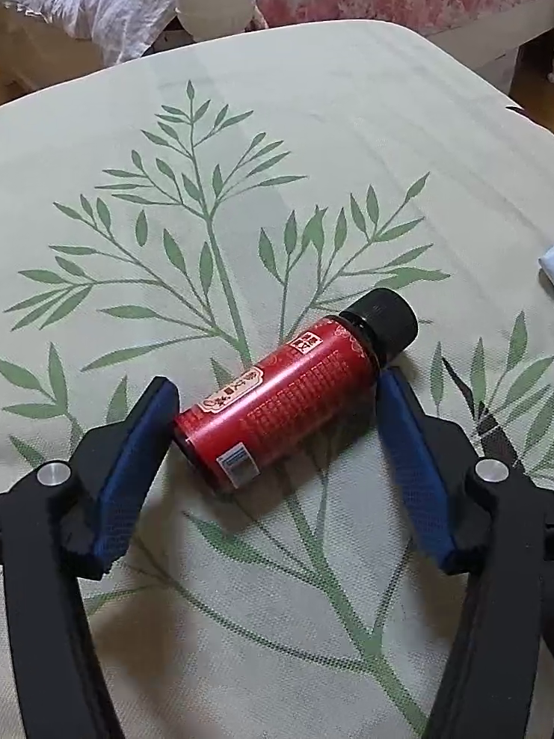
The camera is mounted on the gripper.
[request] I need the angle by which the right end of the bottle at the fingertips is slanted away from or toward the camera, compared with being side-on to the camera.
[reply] 20° away from the camera.
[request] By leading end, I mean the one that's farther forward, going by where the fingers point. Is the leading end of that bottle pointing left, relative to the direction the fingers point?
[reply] No.
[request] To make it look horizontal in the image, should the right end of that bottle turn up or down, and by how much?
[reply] Turn it 36° down.
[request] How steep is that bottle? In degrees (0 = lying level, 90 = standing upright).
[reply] 2°.
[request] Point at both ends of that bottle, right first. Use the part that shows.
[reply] <407, 303> and <190, 463>
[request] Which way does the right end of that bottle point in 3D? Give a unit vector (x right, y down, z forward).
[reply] [0.78, -0.55, 0.29]
